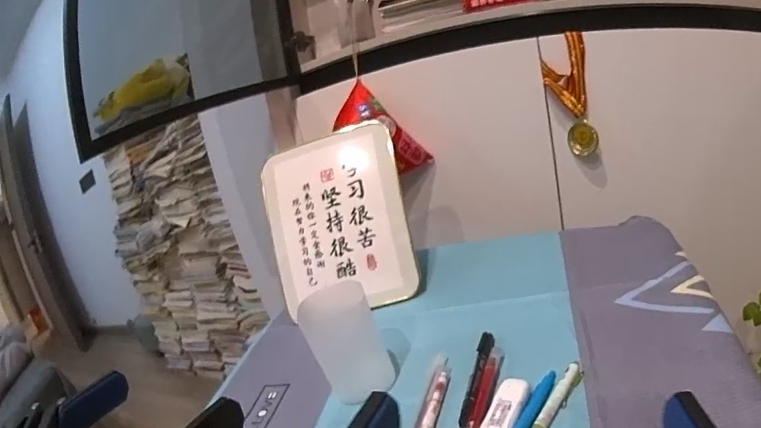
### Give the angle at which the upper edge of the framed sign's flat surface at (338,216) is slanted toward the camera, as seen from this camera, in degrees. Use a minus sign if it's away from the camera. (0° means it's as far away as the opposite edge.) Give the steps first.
Normal (right, down, forward): [-0.20, -0.12, -0.97]
Result: -7

